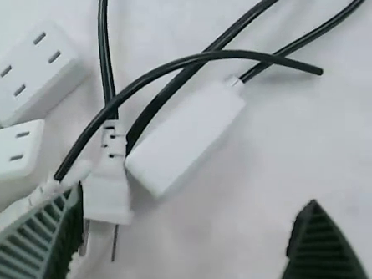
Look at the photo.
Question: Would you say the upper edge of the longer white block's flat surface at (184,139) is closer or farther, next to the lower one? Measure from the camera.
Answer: farther

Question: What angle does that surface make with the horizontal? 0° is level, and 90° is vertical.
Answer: 8 degrees

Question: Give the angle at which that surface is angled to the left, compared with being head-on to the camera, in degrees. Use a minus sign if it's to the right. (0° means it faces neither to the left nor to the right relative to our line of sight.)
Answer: 1

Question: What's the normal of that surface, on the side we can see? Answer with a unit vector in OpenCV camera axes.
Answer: x=-0.01, y=-0.23, z=-0.97

